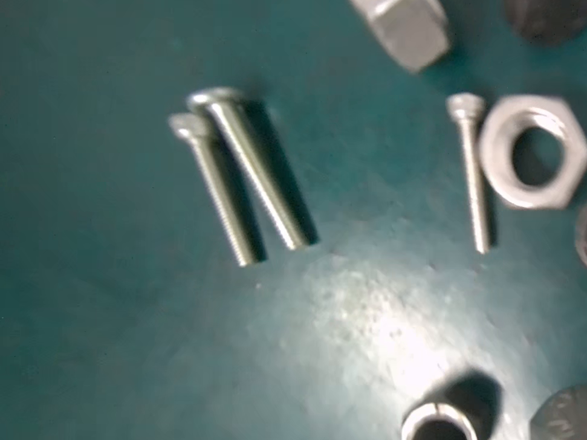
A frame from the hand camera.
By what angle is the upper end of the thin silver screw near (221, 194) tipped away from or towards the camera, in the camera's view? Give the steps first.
Ends: upper (190, 113); lower (248, 265)
Axis, lower to upper (right, down, forward): x=-0.25, y=-0.97, z=0.06
Result: Away from the camera by 7 degrees

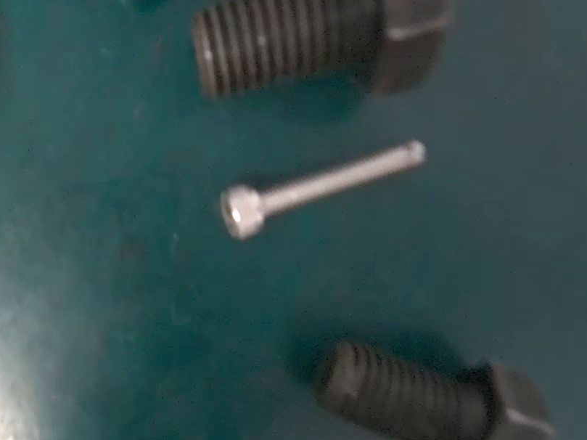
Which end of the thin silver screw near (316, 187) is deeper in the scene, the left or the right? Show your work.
Ends: right (425, 149); left (223, 219)
Axis, left to right (right, down, forward): x=0.88, y=-0.27, z=0.39
Result: The right end

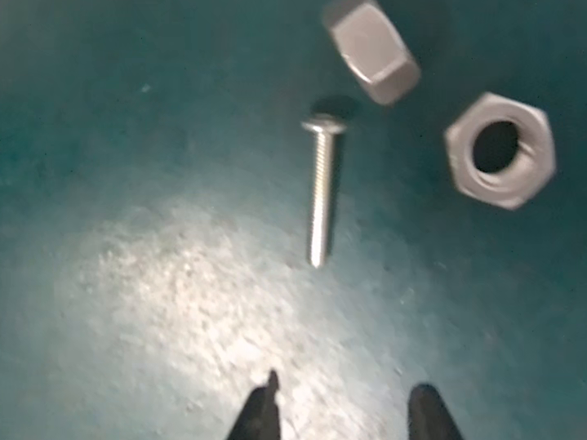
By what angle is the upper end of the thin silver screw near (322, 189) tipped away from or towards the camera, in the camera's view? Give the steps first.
Ends: upper (327, 114); lower (317, 267)
Axis, lower to upper (right, down, forward): x=0.06, y=-0.95, z=-0.31
Result: Towards the camera by 15 degrees

